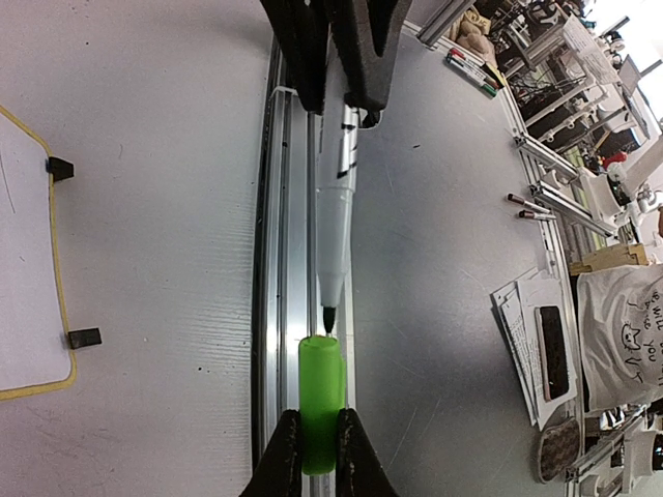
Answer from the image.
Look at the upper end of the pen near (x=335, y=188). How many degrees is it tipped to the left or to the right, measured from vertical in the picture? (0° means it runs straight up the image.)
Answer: right by 2°
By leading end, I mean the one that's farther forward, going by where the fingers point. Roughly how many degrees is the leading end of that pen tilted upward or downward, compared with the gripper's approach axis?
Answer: up by 65°
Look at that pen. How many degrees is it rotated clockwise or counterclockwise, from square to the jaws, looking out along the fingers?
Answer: CW by 3°
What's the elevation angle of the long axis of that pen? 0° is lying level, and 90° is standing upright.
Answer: 21°
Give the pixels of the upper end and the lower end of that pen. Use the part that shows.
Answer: (x=341, y=43) and (x=328, y=333)
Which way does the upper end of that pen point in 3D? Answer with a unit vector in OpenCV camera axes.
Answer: (0.05, -1.00, -0.02)
